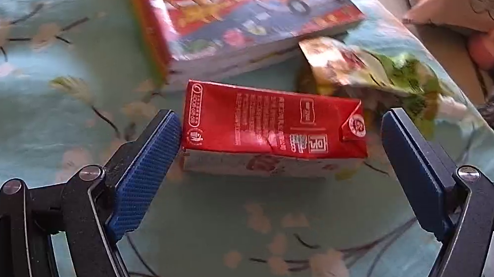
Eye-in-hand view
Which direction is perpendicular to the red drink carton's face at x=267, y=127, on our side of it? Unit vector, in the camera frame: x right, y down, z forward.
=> x=0.16, y=-0.29, z=-0.94
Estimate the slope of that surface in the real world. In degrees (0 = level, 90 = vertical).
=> 8°.
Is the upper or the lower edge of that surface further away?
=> The upper edge.
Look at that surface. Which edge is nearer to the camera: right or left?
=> The left edge.
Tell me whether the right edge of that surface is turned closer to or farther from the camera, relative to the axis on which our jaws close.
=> Farther from the camera.
